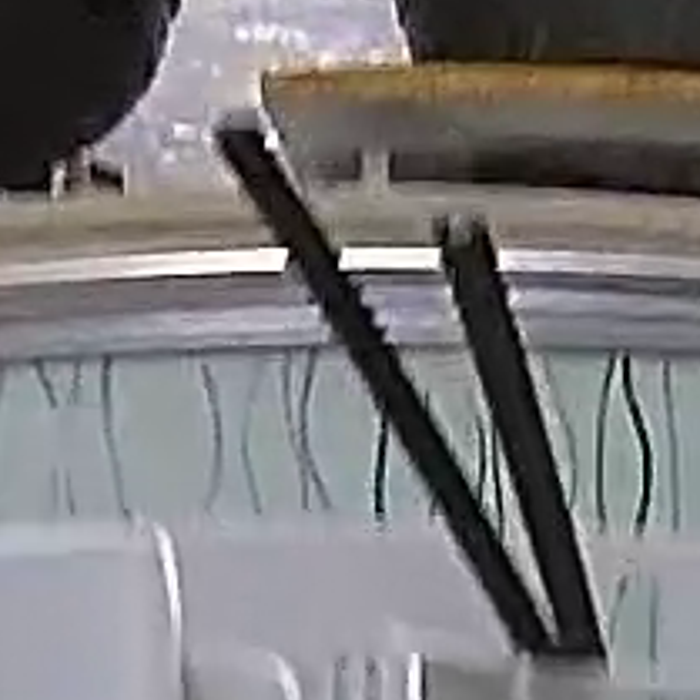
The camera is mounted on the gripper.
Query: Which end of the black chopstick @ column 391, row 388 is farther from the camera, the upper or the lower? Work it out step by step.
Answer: Ends: upper column 228, row 121; lower column 546, row 664
Axis, lower to upper (right, down, forward): (-0.47, -0.87, -0.11)
Result: lower
